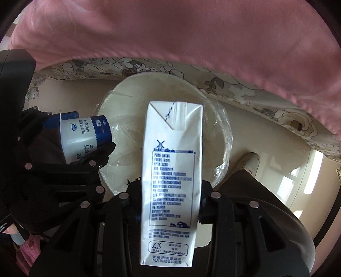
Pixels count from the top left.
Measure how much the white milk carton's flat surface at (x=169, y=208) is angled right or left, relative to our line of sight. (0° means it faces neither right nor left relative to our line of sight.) 2 deg left.
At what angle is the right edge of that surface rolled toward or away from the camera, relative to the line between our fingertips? 2 deg toward.
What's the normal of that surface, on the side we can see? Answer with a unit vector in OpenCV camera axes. (-0.03, -0.28, -0.96)
